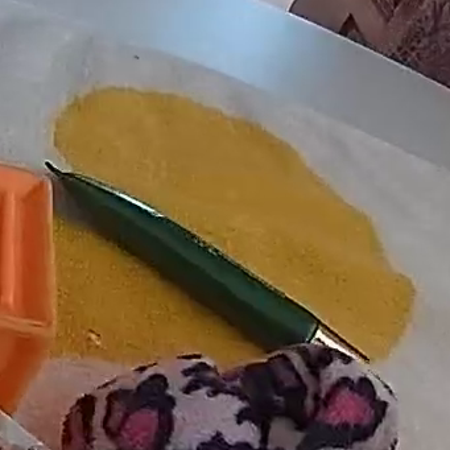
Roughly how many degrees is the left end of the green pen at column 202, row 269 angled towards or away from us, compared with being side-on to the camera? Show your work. Ends: left column 42, row 172; right column 358, row 371
Axis, right to left (right, down, forward): [-0.85, -0.52, -0.05]
Result: towards us by 3 degrees
